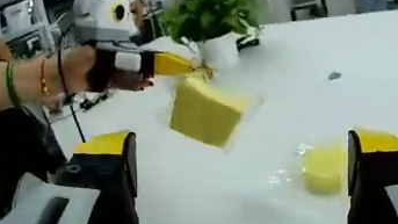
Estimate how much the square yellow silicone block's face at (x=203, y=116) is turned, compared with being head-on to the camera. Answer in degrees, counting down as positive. 27
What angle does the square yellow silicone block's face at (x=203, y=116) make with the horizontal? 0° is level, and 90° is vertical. 81°
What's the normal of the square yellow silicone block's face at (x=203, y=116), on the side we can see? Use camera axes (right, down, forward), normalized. [-0.27, 0.42, -0.87]
